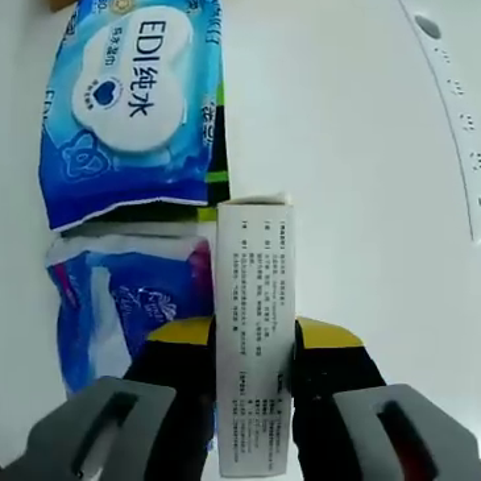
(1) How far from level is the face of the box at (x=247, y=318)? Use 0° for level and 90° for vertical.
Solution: 10 degrees
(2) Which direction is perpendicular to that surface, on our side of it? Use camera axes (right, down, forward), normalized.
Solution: (-0.02, -0.09, -1.00)
